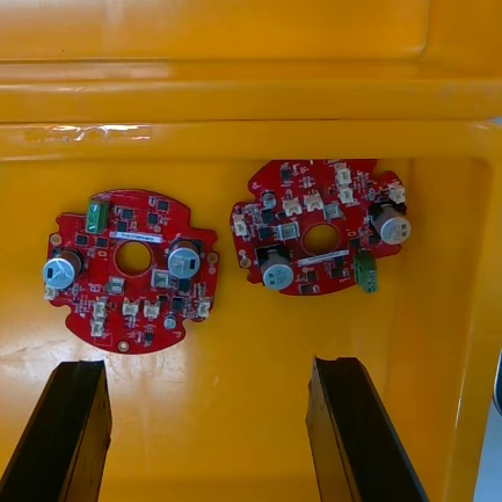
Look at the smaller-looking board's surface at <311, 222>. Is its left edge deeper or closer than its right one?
closer
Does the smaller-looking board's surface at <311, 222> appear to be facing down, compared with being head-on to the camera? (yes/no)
yes
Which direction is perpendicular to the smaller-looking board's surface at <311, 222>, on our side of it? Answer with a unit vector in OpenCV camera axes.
(0.12, 0.56, -0.82)
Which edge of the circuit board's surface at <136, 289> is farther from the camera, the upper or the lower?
lower
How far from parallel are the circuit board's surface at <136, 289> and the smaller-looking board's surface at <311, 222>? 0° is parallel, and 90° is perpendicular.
18 deg
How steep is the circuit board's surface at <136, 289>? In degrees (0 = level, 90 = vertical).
10 deg
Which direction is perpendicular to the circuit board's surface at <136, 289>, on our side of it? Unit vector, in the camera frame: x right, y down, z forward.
(0.12, 0.27, -0.96)
